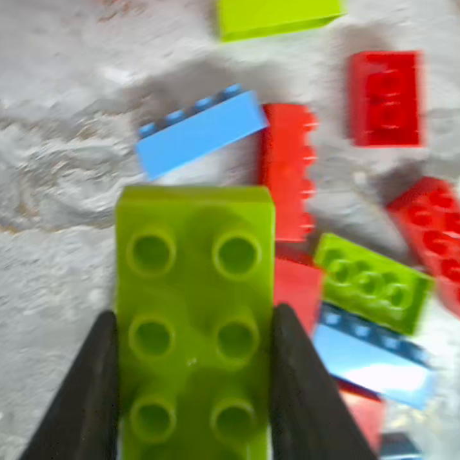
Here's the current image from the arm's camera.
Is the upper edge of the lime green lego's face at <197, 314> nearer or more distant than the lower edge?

Nearer.

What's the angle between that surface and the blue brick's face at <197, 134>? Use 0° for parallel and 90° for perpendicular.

5°.

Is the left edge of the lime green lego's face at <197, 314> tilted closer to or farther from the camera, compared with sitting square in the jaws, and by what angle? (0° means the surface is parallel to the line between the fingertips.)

0°.

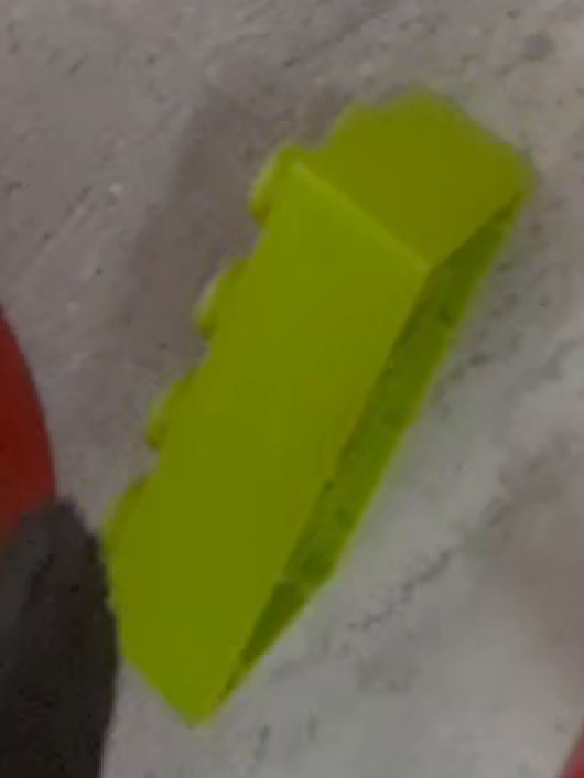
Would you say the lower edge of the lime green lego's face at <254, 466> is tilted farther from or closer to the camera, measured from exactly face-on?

Farther.

